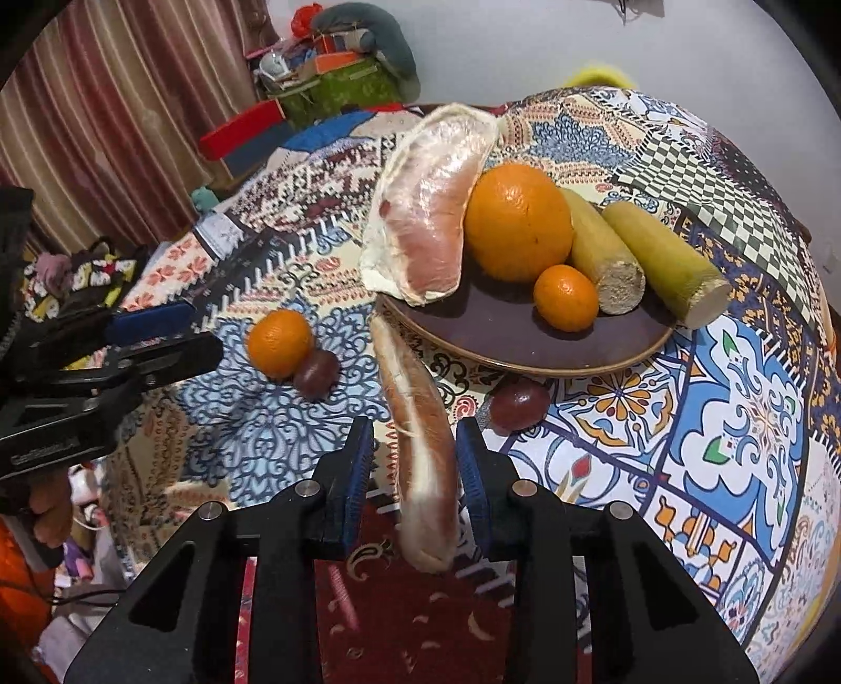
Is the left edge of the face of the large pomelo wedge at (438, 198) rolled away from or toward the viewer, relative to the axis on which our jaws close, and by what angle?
Away from the viewer by 10°.
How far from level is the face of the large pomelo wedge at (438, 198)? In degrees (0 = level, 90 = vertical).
39°.
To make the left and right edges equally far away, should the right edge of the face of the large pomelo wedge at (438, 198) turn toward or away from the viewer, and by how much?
Turn it away from the viewer by 5°.
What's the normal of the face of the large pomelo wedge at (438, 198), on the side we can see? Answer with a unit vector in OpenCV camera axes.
(-0.14, 0.04, -0.99)
